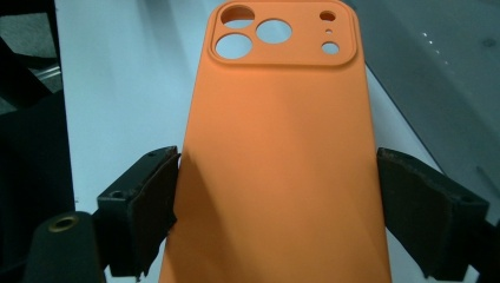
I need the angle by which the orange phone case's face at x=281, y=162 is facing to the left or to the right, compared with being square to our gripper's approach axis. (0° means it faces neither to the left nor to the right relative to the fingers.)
Left by 5°.

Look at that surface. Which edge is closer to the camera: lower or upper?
Lower.

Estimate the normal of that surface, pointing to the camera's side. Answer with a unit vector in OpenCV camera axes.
(-0.06, -0.36, -0.93)

